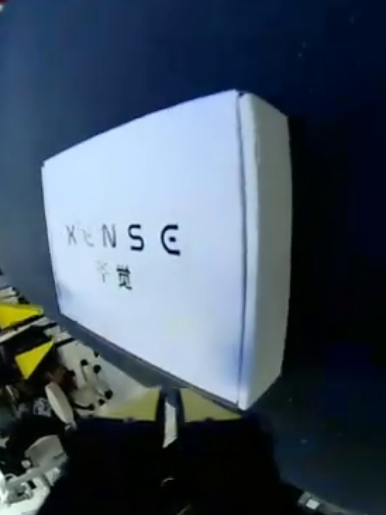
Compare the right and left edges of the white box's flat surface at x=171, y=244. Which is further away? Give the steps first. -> Normal (right, down, forward): [-0.65, 0.21, -0.73]
Result: Left.
